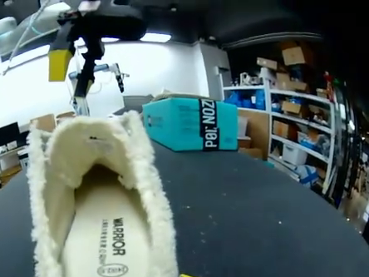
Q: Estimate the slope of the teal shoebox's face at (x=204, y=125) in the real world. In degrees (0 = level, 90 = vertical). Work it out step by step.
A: Normal (right, down, forward): x=0.42, y=0.15, z=-0.89
Up: x=0.00, y=-0.99, z=-0.13
Result: 88°
